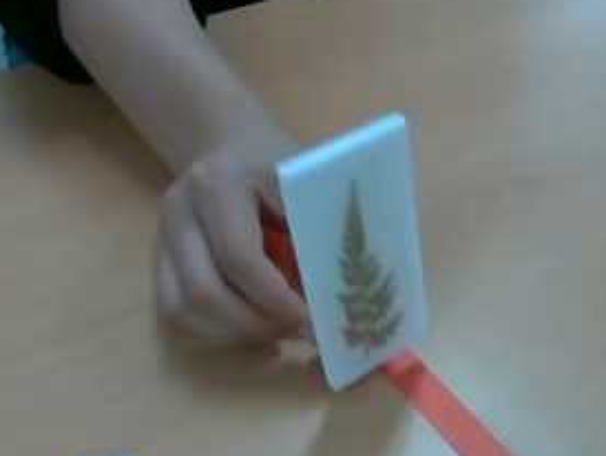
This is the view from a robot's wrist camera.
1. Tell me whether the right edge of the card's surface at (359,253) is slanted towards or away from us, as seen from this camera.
Away from us.
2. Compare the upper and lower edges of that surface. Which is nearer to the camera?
The upper edge.
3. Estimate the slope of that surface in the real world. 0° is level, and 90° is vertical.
84 deg.
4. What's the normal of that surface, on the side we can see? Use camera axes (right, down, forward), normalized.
x=0.52, y=0.42, z=-0.74
